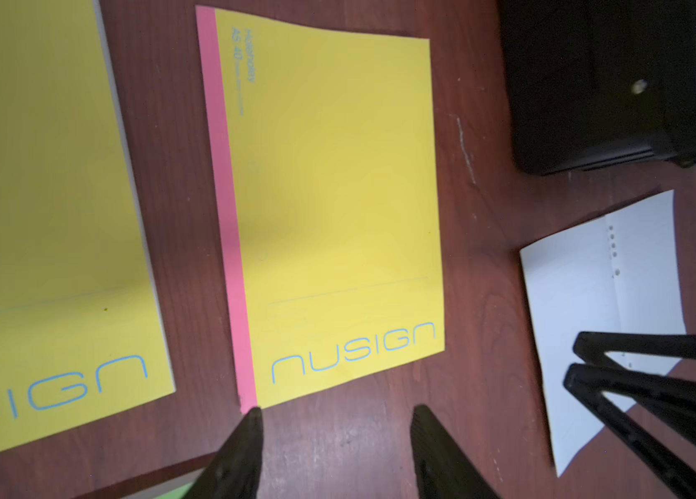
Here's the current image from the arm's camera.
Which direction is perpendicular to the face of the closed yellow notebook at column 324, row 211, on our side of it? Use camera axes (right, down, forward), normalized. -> [0.39, -0.01, -0.92]
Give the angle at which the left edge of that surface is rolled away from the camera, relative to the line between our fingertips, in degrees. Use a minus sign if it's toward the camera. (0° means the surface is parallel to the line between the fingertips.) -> -22
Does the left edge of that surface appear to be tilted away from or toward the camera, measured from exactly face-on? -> toward the camera
